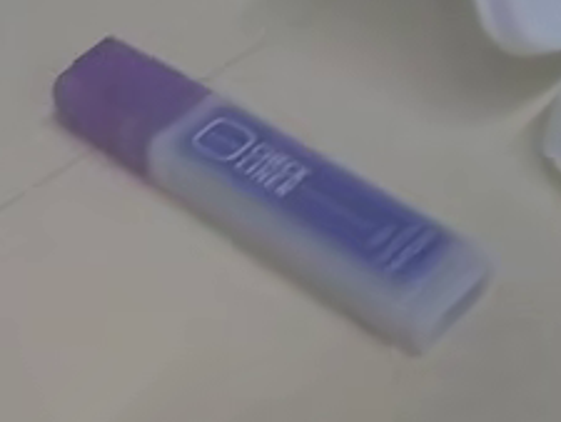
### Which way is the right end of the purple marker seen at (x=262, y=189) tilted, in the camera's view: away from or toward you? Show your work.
Ends: right (x=459, y=318); left (x=66, y=62)
Axis, left to right (right, down, forward): x=0.75, y=0.50, z=-0.44
Result: Toward.

